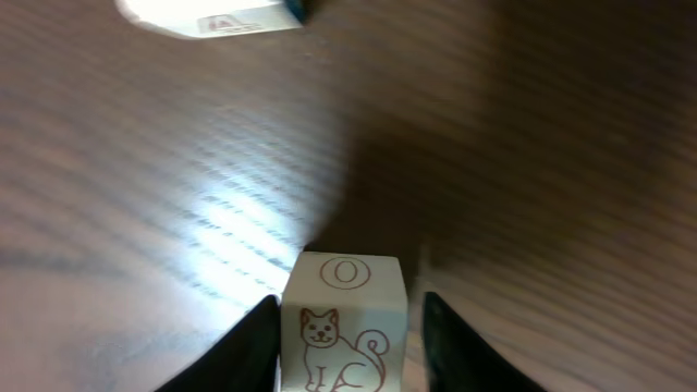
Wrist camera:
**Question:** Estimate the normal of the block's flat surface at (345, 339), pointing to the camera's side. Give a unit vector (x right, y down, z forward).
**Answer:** [0.01, 0.09, -1.00]

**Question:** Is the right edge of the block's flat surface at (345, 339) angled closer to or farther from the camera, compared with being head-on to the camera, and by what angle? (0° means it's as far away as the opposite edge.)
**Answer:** 0°

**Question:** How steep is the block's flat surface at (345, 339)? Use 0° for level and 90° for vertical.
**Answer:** 9°

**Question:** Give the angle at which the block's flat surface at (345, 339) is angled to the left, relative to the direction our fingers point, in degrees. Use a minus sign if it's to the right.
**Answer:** 0

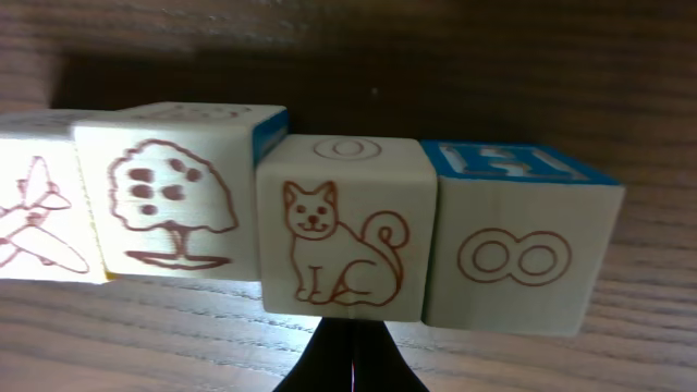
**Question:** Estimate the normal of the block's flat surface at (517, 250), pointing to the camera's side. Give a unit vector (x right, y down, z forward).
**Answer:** [-0.04, 0.34, -0.94]

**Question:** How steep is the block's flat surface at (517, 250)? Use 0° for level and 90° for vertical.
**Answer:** 1°

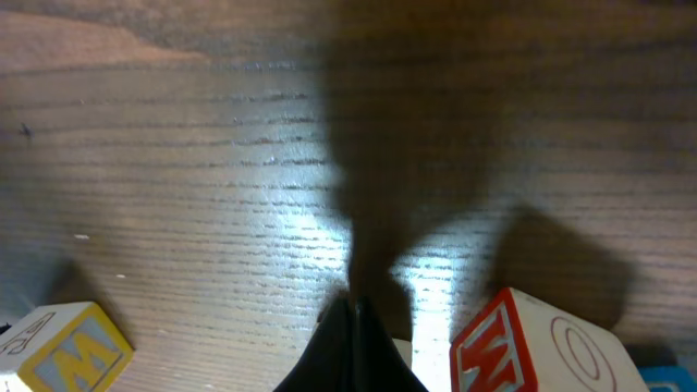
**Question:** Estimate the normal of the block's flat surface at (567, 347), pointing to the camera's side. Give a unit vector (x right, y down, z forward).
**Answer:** [0.37, -0.78, -0.50]

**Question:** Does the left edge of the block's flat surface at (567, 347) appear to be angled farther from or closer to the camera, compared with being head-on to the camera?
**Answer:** closer to the camera

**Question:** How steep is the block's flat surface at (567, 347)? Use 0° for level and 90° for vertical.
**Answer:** 89°

